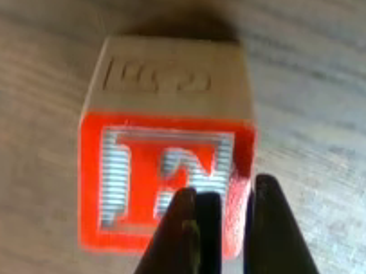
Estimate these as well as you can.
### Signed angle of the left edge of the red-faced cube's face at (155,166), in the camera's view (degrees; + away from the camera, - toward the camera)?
5

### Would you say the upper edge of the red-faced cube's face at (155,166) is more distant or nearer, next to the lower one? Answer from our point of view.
nearer

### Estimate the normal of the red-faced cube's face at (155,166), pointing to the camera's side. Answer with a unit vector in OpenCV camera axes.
(-0.04, 0.47, -0.88)

